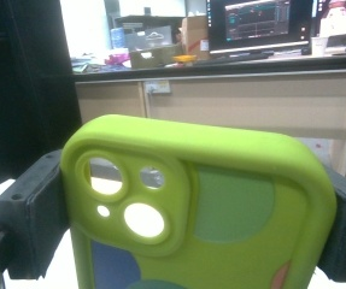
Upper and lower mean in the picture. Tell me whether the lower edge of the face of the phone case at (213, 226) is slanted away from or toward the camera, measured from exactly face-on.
away

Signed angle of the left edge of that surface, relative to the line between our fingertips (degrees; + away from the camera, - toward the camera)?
14

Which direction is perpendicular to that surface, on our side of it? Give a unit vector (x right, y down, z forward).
(-0.16, 0.29, -0.94)

